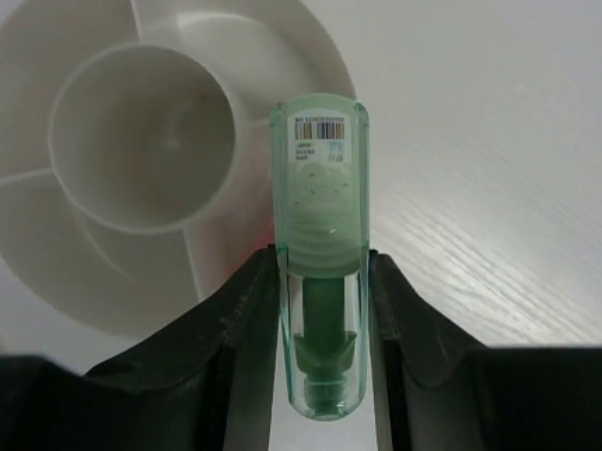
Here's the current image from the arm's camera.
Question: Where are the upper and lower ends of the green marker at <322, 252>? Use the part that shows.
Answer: <320, 94> and <325, 419>

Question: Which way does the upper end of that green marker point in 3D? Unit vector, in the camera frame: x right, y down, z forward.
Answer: x=-0.02, y=-0.98, z=-0.18

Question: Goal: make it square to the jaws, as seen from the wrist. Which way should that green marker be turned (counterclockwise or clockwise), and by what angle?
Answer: 0°.

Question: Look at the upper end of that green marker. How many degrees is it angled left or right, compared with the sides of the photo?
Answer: Left by 1°.

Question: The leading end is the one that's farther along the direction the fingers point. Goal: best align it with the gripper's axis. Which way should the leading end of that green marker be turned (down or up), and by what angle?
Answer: Turn it down by 47°.

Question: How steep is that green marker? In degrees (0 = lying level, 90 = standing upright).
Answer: 8°.

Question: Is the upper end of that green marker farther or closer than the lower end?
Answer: Closer.

